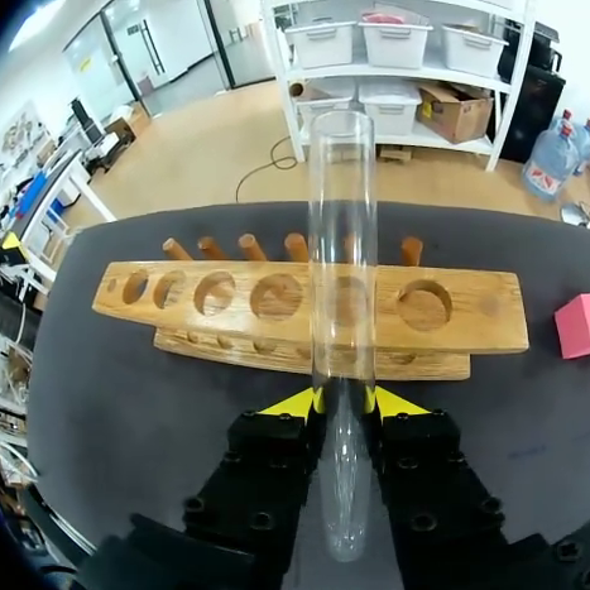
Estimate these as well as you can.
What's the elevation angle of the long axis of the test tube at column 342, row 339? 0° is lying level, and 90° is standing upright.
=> 23°
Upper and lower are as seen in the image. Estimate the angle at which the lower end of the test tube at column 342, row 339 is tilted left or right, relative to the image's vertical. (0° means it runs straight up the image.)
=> right by 1°
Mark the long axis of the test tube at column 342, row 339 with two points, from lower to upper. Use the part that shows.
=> column 347, row 561 and column 342, row 111
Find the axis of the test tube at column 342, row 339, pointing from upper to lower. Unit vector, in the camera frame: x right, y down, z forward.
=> (0.00, 1.00, -0.03)
